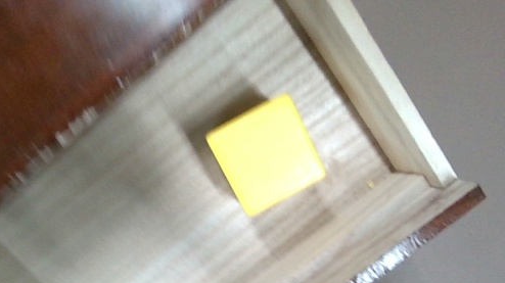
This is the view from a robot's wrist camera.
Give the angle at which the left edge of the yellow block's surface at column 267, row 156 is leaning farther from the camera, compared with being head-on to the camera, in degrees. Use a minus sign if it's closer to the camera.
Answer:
-7
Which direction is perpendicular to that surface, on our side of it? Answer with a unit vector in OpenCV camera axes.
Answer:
(0.08, -0.03, -1.00)
